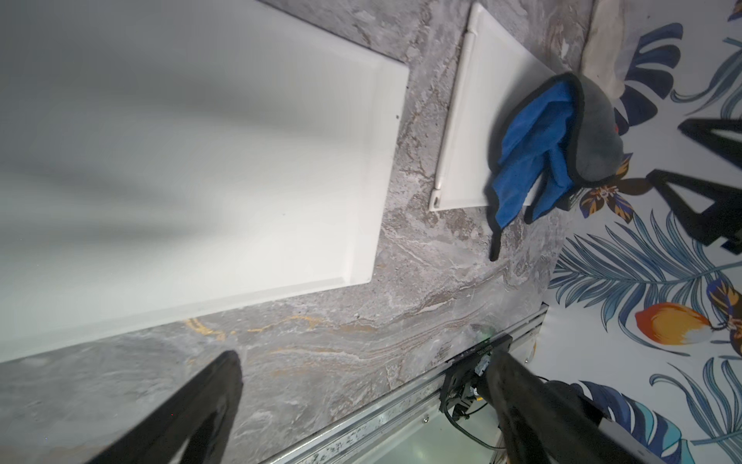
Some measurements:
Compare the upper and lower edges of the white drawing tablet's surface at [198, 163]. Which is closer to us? upper
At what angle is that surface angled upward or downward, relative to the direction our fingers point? 4° up
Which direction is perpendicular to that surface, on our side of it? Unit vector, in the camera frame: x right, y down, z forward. x=0.60, y=0.34, z=-0.73
